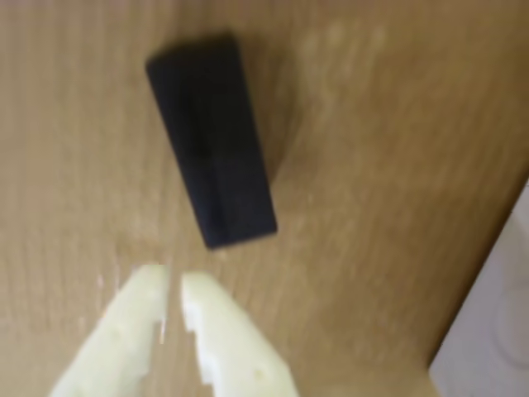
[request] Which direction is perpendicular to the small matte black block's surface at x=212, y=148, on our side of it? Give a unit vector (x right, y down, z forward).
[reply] x=0.04, y=0.42, z=-0.90
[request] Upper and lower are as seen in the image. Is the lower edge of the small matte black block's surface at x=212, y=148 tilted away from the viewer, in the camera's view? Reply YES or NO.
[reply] YES
